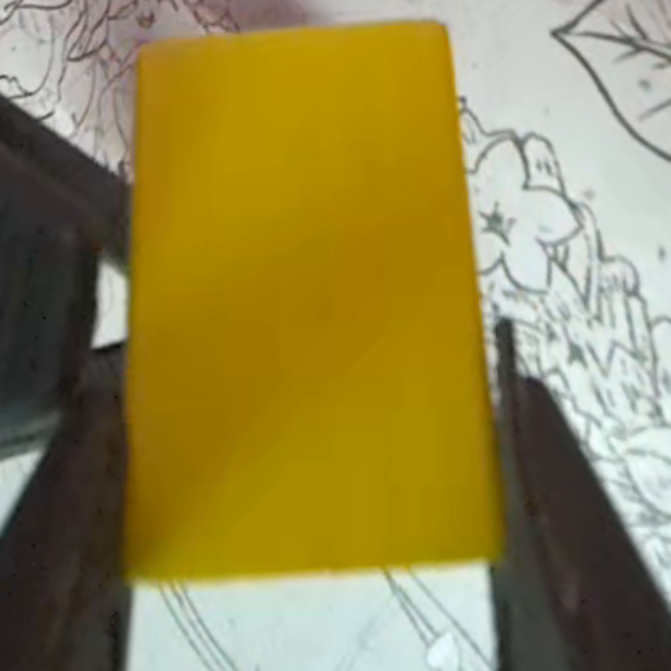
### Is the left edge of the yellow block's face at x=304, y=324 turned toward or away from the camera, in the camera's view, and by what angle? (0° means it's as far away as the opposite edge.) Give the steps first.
Normal (right, down, forward): [-0.07, -0.16, -0.98]
Result: Away by 6°.

